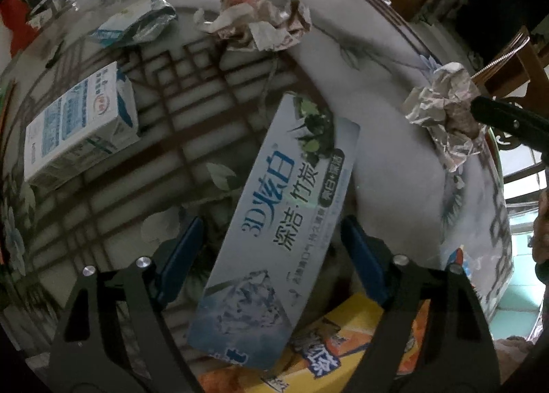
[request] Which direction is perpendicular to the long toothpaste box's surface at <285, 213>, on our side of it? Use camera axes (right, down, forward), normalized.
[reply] x=0.14, y=-0.10, z=-0.99
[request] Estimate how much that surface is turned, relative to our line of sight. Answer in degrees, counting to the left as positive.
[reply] -11
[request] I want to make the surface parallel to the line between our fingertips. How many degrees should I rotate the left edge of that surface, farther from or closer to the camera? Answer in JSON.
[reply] {"turn": "farther", "degrees": 7}
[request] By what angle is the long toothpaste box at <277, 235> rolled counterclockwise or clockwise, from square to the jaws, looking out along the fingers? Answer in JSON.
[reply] {"direction": "CW", "degrees": 23}
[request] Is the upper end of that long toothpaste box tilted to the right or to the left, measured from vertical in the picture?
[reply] Right.
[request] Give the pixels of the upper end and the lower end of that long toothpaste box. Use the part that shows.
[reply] <321, 103> and <226, 361>
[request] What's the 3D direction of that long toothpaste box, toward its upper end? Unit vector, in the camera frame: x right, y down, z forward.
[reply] x=0.34, y=-0.93, z=0.16
